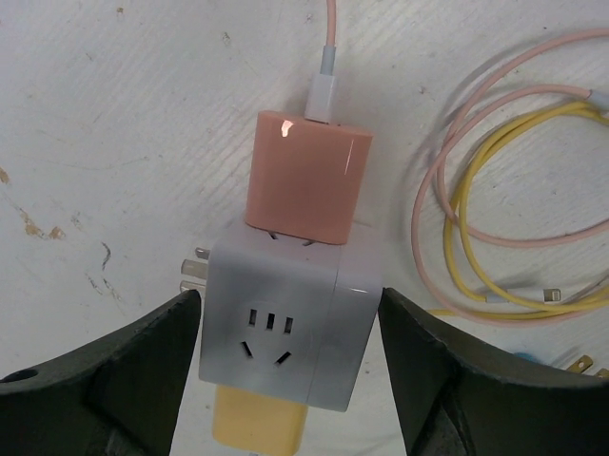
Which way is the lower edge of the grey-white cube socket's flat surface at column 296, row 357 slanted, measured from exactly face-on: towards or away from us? away
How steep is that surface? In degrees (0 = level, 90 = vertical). 3 deg
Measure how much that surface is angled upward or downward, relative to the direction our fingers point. up by 30 deg
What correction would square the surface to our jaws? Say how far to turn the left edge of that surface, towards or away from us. turn it towards us by 5 deg
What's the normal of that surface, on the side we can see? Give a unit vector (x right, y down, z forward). x=-0.10, y=0.31, z=-0.95
